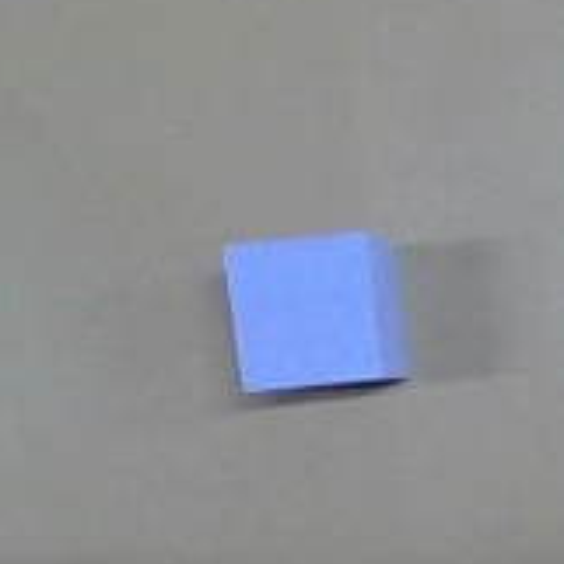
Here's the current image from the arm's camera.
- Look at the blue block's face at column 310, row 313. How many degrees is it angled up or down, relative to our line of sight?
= down by 4°
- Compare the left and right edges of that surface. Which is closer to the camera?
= right
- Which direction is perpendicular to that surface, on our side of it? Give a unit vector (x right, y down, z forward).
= (-0.31, 0.04, -0.95)
